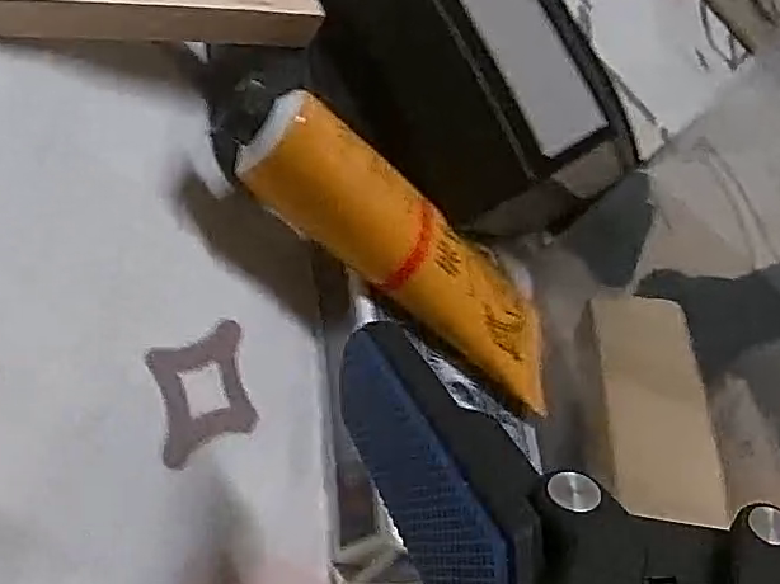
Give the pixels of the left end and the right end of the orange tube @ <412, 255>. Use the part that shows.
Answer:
<260, 123> and <558, 390>
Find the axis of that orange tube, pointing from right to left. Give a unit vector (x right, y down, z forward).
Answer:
(-0.67, -0.56, -0.49)
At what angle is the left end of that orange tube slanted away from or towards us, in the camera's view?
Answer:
towards by 31°
